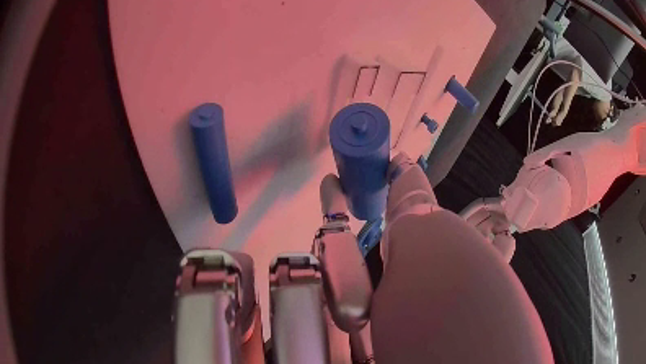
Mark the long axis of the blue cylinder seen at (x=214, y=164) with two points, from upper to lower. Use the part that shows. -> (x=204, y=103) and (x=228, y=222)
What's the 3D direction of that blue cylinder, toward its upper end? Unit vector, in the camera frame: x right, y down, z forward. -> x=0.10, y=-0.75, z=-0.65
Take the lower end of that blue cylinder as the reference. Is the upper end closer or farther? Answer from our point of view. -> closer
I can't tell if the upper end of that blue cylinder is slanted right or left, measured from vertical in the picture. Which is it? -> left
